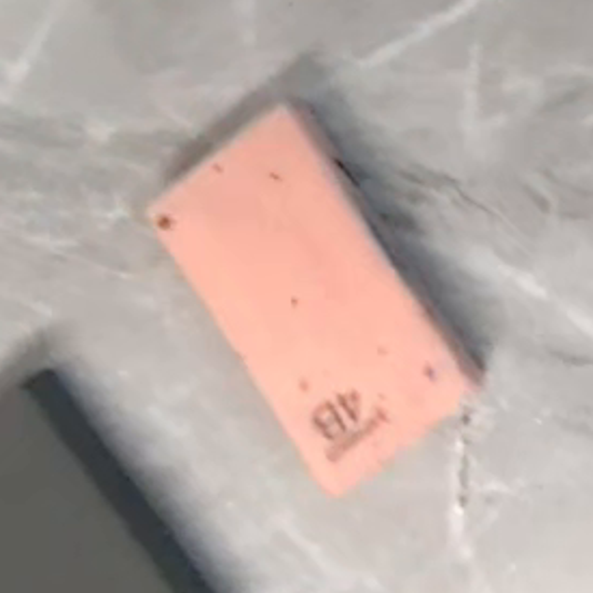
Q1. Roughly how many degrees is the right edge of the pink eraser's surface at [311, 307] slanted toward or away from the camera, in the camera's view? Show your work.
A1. Normal (right, down, forward): [-0.25, 0.10, -0.96]
Result: 14° toward

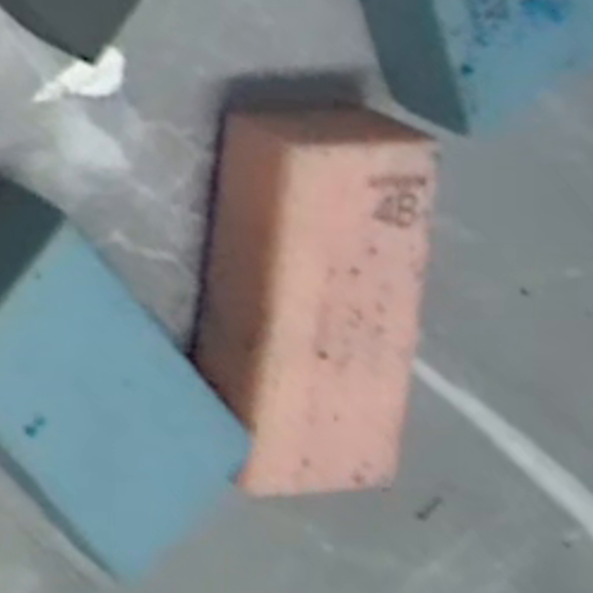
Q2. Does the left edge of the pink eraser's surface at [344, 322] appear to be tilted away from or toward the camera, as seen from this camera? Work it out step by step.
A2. Normal (right, down, forward): [0.72, 0.41, -0.55]
Result: toward

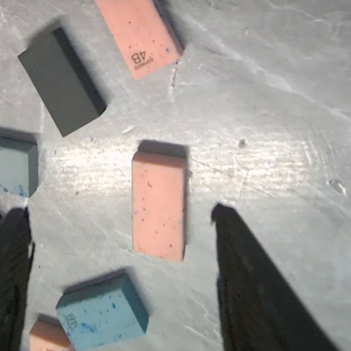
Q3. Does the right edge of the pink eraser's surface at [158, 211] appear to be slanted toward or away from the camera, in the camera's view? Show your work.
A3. Normal (right, down, forward): [-0.21, 0.48, -0.85]
Result: toward

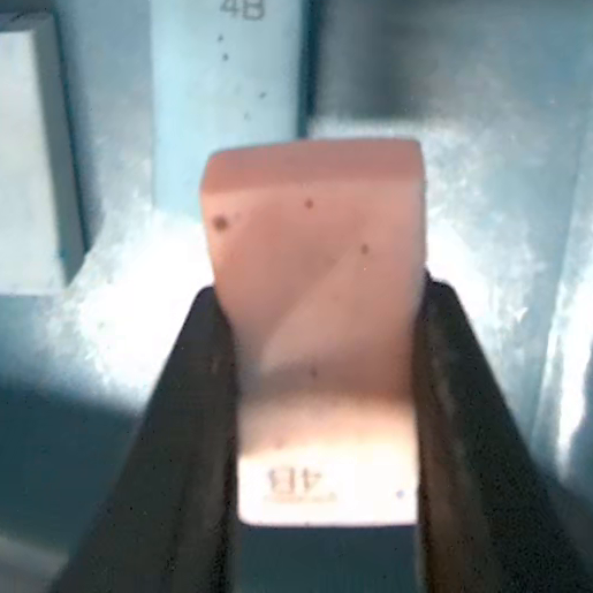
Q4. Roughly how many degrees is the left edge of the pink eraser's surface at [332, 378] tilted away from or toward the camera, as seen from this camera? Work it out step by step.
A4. Normal (right, down, forward): [-0.05, 0.61, -0.79]
Result: 1° away

